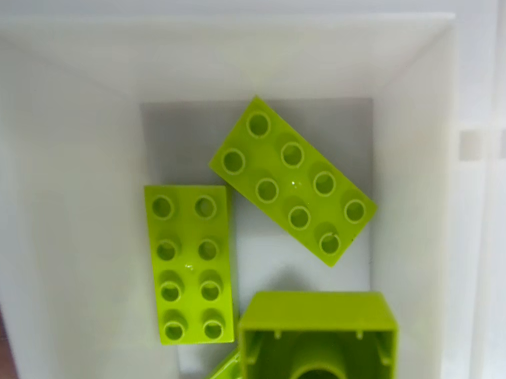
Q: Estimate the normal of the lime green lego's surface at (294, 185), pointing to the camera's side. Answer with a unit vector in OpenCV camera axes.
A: [-0.14, 0.03, -0.99]
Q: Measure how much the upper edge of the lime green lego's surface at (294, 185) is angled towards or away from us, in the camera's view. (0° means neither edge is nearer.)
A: 1° towards us
